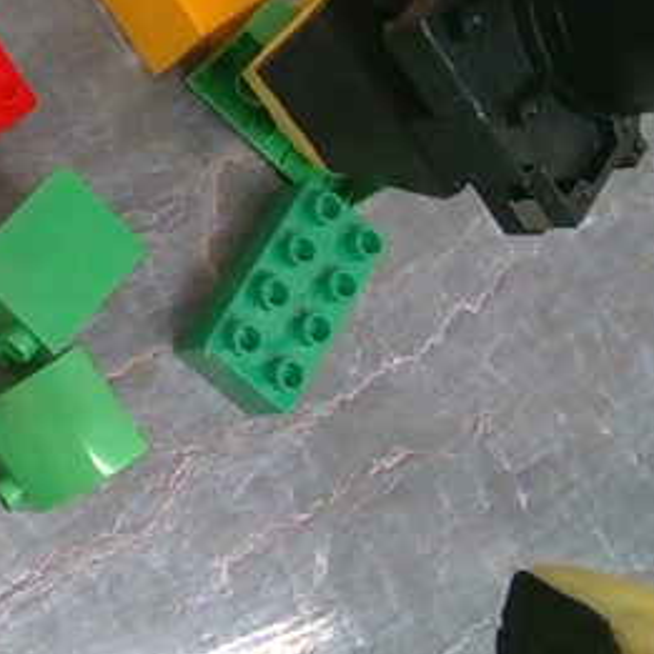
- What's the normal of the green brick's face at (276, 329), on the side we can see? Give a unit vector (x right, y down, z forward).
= [0.57, -0.13, -0.81]
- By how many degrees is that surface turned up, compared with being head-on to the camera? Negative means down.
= 8
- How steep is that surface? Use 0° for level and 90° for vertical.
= 1°
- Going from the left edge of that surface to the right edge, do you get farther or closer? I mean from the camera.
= farther
